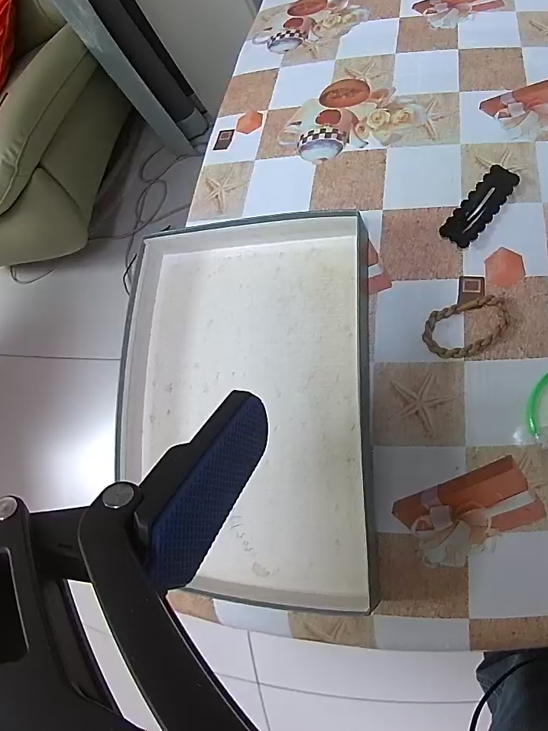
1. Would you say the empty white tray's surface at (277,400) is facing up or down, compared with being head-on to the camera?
Up
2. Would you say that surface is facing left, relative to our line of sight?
Yep
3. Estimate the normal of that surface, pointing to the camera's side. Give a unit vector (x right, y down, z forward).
x=-0.41, y=-0.20, z=-0.89
